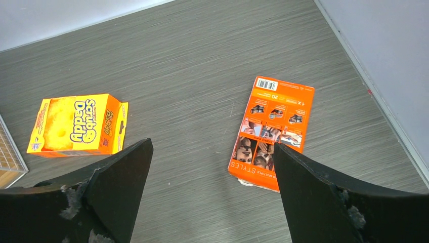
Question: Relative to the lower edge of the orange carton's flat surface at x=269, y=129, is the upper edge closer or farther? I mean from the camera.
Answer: Farther.

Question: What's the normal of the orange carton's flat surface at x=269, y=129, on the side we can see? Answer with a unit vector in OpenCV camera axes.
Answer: x=-0.13, y=-0.35, z=-0.93

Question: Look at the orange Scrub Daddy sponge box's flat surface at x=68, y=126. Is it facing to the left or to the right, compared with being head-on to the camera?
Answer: Left.

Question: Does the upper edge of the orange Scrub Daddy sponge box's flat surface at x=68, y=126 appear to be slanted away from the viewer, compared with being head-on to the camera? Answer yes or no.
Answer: Yes.

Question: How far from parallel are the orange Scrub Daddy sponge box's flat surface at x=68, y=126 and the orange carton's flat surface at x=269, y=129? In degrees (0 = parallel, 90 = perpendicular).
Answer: 0°.

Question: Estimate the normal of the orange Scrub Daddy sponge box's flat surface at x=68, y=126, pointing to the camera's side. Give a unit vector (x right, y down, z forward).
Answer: x=-0.13, y=-0.35, z=-0.93

